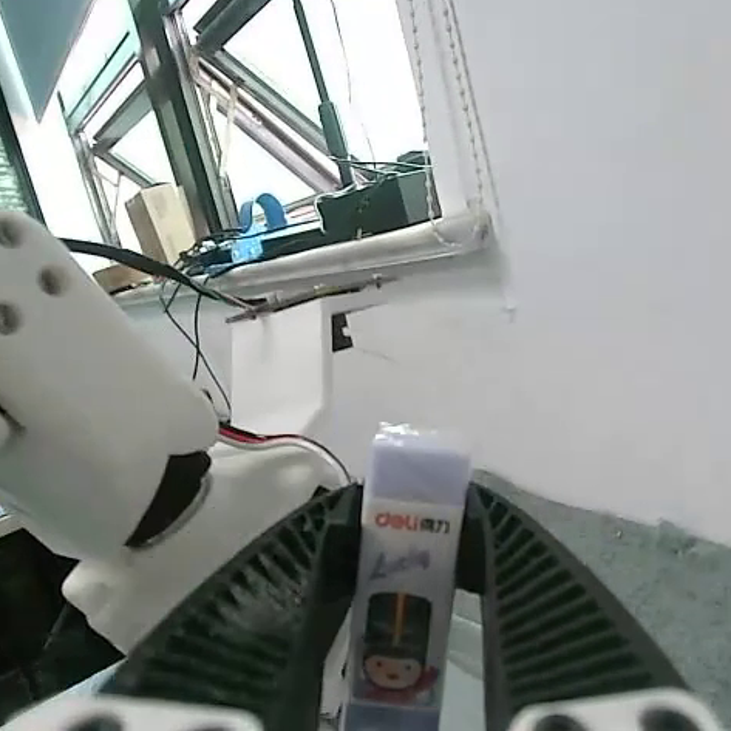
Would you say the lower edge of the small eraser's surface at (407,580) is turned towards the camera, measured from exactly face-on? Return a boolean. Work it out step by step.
Normal (right, down, forward): x=-0.09, y=0.15, z=-0.98
Result: False
